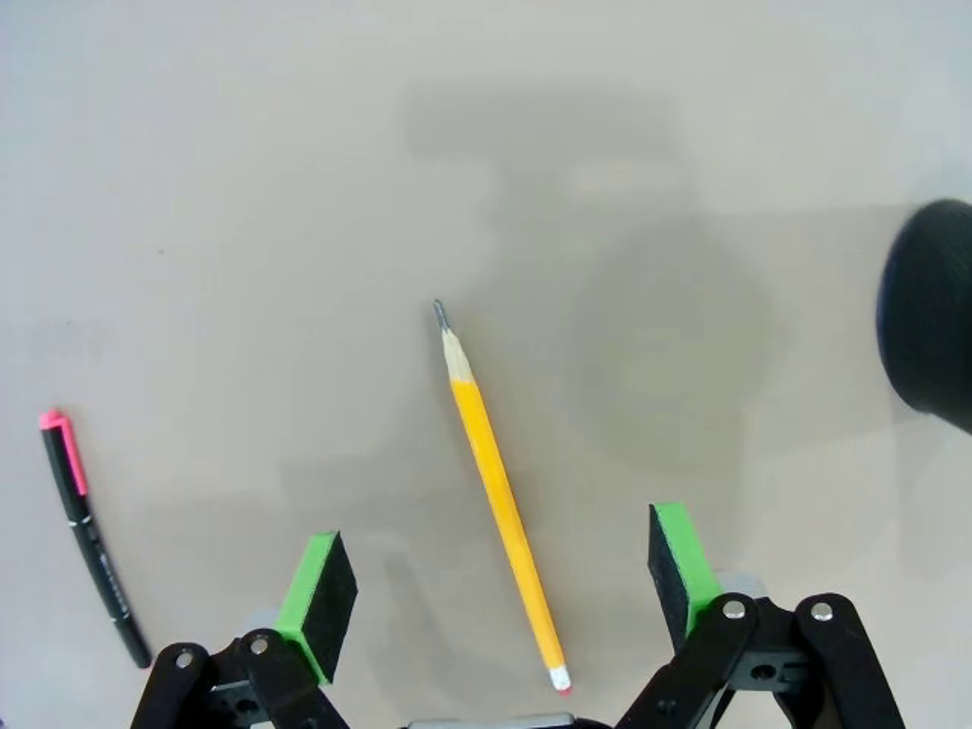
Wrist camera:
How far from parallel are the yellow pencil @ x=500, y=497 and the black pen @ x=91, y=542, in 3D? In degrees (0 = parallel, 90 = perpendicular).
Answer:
14°
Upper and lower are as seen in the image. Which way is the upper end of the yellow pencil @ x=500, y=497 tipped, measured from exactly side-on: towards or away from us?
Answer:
towards us
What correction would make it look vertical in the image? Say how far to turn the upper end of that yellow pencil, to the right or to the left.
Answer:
turn it to the right by 18°
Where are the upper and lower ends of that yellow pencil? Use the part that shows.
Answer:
x=437, y=300 and x=566, y=693
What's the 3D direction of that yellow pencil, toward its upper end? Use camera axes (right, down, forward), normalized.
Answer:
(-0.28, -0.93, -0.23)
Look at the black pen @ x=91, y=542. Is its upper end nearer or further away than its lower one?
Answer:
nearer
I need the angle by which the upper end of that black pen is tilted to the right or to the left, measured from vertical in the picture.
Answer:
to the left by 20°
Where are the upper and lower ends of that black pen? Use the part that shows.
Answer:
x=52, y=410 and x=146, y=668
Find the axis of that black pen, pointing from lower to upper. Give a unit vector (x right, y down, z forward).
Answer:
(-0.05, -0.97, -0.24)
